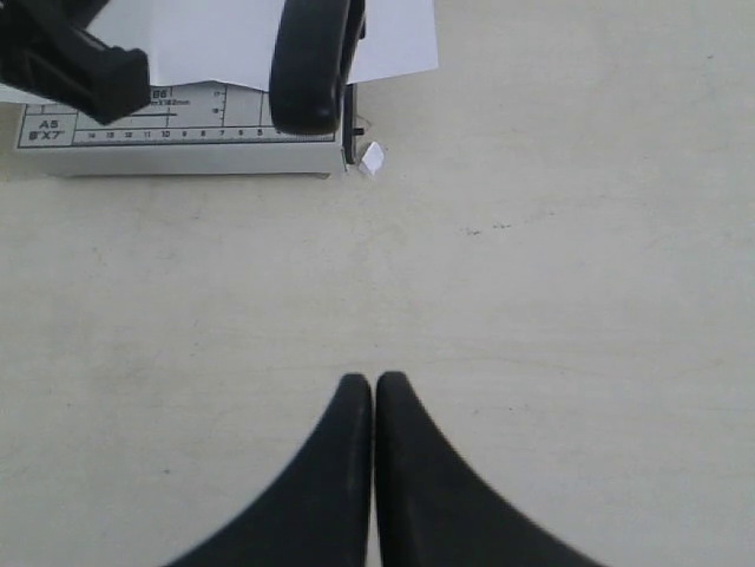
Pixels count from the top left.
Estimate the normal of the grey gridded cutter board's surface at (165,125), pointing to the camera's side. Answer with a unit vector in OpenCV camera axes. (-0.05, -0.24, -0.97)
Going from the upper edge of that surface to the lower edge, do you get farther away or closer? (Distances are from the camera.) closer
